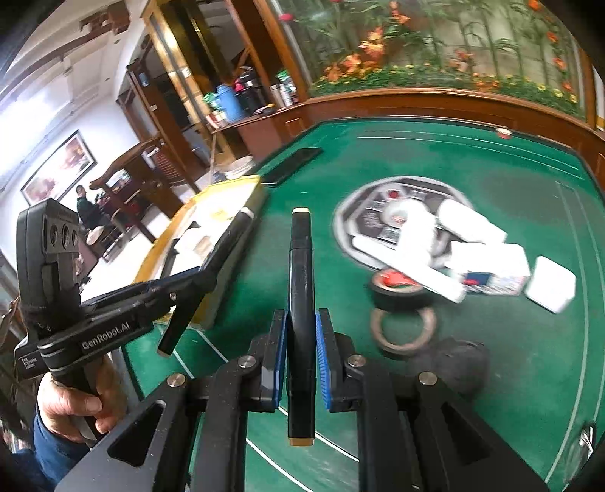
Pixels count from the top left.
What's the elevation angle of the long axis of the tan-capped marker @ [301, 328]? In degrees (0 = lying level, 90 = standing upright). 10°.
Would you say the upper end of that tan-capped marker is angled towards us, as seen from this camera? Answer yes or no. No.
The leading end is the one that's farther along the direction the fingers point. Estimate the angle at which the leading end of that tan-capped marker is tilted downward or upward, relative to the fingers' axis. 41° up.
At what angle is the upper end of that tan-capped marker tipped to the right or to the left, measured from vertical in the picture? 1° left.
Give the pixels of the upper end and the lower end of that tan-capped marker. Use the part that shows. [299, 207] and [302, 446]
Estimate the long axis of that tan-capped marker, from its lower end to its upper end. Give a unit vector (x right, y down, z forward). (-0.01, -0.80, 0.59)
